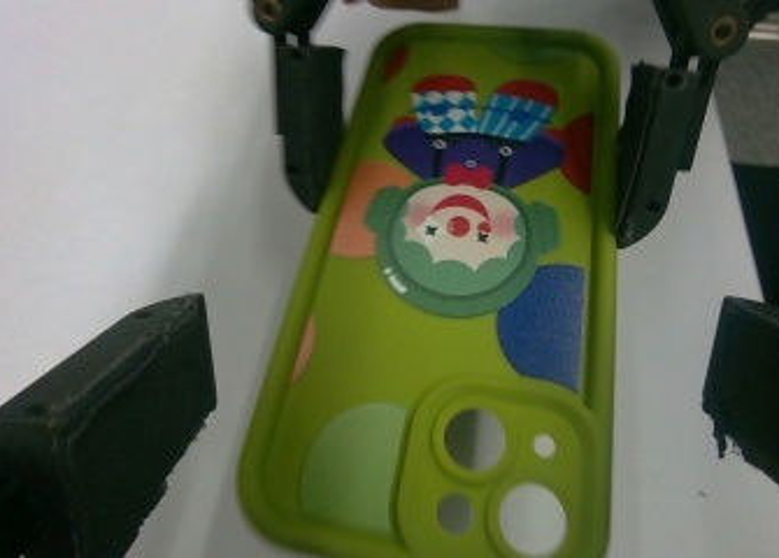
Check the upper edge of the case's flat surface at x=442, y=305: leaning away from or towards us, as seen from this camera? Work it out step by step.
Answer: Normal (right, down, forward): [-0.13, -0.43, -0.89]
Result: Away from us.
